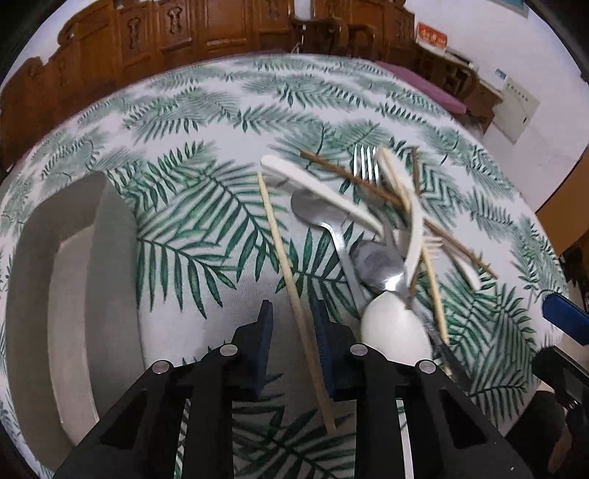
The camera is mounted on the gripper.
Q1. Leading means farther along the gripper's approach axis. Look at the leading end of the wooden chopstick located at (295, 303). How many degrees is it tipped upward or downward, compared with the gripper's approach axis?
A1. 47° up

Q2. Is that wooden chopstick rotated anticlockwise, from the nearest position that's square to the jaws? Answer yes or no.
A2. Yes

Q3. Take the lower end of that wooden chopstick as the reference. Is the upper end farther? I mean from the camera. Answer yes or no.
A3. Yes

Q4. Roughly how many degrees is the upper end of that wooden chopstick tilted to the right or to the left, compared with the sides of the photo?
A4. 16° left

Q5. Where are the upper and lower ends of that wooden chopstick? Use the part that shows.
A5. (259, 172) and (335, 432)

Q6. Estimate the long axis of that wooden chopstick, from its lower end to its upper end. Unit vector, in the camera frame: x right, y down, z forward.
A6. (-0.27, -0.83, 0.49)

